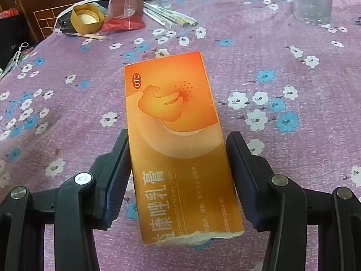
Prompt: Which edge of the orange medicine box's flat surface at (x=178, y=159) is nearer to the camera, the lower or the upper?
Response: Lower

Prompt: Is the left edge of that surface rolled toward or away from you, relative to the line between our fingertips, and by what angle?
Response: 2 deg away

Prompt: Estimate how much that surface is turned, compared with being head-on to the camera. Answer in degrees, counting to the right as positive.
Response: -2

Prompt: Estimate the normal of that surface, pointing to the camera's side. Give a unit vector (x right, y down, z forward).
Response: [-0.03, -0.33, -0.94]

